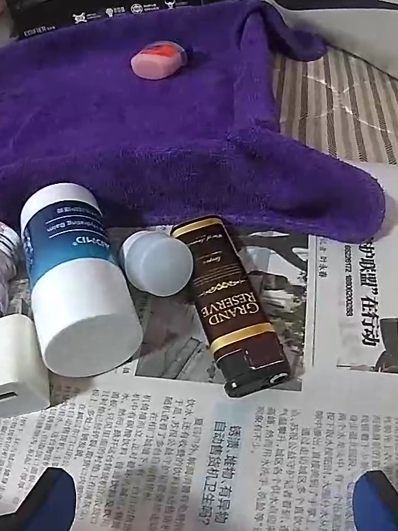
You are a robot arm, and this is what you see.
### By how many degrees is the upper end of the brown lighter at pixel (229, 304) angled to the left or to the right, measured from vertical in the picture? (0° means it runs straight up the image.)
19 degrees left.

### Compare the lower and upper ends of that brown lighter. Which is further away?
Upper.

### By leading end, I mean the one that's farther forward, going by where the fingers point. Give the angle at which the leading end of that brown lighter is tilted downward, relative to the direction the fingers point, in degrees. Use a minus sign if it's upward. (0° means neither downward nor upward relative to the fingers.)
-50

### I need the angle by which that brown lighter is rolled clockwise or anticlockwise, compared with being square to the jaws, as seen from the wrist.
20 degrees anticlockwise.

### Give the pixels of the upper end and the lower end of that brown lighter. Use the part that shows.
(198, 217) and (259, 391)

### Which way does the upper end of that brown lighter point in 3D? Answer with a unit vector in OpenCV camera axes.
(-0.25, -0.75, 0.61)

